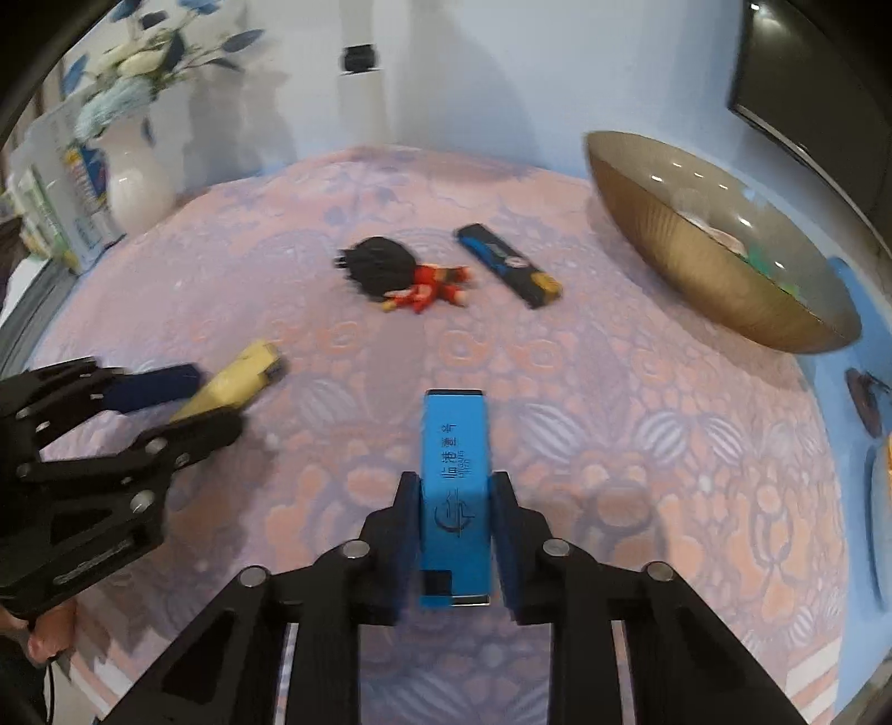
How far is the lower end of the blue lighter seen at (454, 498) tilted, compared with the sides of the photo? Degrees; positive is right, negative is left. 1
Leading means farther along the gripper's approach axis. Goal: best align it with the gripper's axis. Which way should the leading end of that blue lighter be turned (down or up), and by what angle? Turn it 44 deg down
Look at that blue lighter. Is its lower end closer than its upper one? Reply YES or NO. YES
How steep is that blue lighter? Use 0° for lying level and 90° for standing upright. 1 deg
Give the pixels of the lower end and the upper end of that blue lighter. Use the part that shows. (455, 606) and (452, 390)
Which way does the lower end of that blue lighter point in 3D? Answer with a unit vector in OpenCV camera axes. x=0.00, y=0.80, z=-0.60
